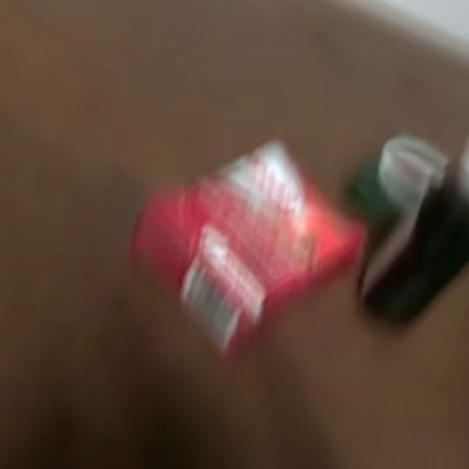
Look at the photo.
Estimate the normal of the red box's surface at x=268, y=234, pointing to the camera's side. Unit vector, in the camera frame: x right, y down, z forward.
[0.35, -0.60, -0.72]
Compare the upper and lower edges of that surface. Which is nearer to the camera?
lower
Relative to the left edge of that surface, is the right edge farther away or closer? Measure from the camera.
farther away
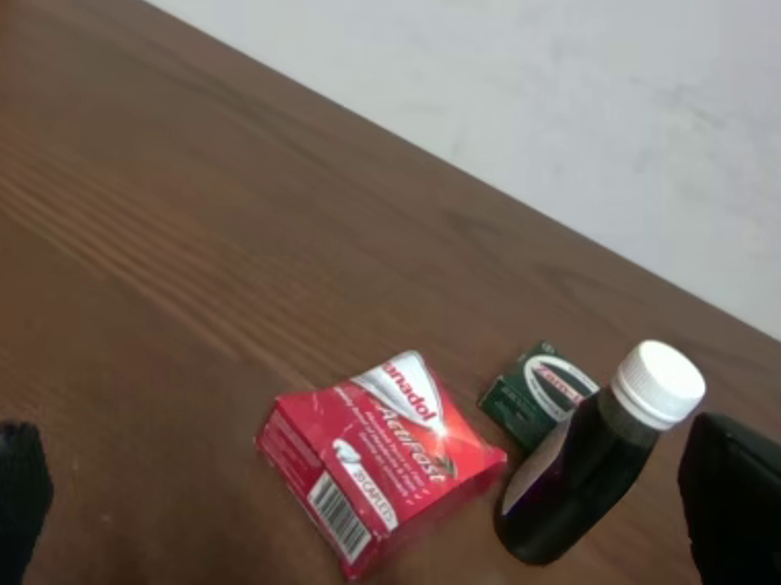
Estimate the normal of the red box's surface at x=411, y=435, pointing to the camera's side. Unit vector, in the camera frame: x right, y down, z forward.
[0.43, -0.70, -0.57]
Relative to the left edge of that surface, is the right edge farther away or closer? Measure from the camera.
farther away
